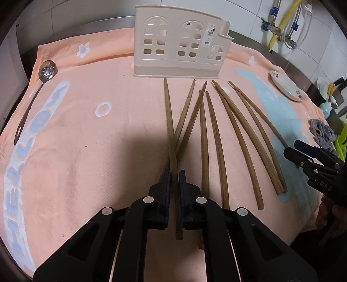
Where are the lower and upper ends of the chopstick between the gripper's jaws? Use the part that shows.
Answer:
(180, 239) and (166, 77)
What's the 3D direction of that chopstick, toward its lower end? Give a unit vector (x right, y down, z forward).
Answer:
[0.08, 0.83, -0.55]
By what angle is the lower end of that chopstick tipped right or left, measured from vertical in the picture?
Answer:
right by 5 deg
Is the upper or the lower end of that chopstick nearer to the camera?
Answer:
the lower end
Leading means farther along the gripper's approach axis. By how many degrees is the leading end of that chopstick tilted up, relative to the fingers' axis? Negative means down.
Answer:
41
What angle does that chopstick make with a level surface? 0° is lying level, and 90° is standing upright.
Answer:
1 deg
